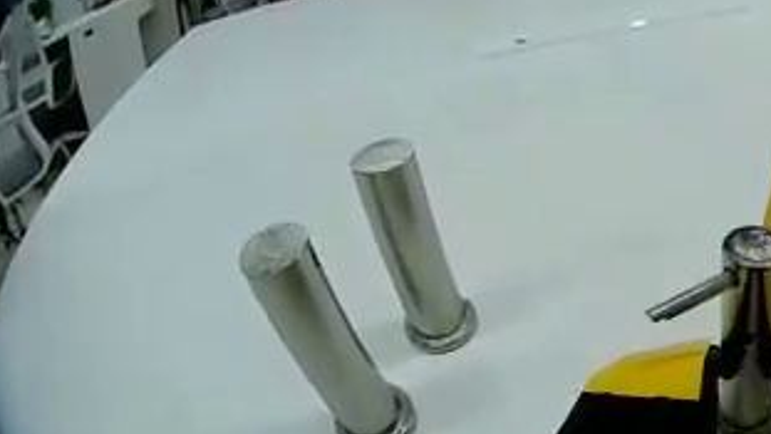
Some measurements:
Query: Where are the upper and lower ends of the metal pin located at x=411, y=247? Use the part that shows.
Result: x=381, y=140 and x=451, y=350
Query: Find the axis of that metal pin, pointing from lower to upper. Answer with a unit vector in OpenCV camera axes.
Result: (-0.26, -0.83, -0.49)
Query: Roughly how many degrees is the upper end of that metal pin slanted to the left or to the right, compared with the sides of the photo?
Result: to the left by 18 deg
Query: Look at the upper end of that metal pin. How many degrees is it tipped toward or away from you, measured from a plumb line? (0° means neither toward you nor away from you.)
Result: away from me by 1 deg
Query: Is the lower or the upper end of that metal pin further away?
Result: the lower end
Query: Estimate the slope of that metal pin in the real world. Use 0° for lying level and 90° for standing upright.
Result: 88 deg
